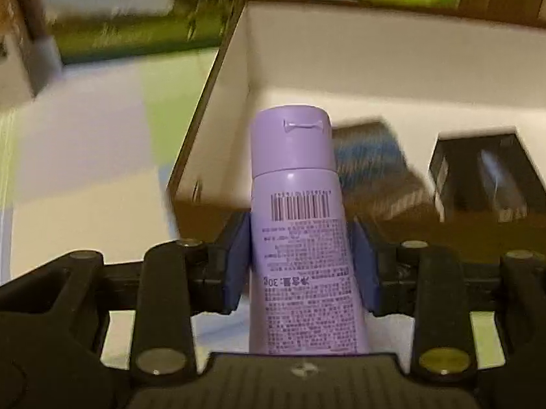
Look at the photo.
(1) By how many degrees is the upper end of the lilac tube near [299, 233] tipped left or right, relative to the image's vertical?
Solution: Left by 6°.
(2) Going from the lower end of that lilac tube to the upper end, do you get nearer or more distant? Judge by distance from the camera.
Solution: More distant.
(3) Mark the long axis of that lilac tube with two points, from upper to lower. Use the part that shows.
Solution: [286, 105] and [313, 360]
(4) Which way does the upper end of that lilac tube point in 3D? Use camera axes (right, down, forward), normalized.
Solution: (-0.07, -0.92, 0.39)
